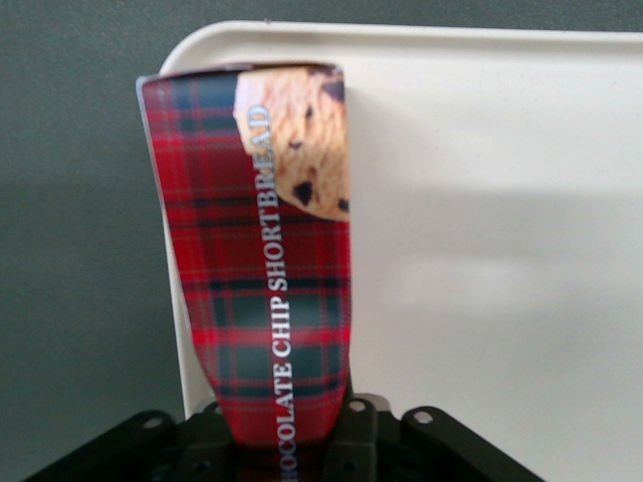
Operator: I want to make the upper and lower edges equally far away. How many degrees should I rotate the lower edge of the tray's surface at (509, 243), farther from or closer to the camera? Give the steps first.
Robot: Normal (right, down, forward): x=0.00, y=0.30, z=-0.95
Result: Turn it 20° closer to the camera.
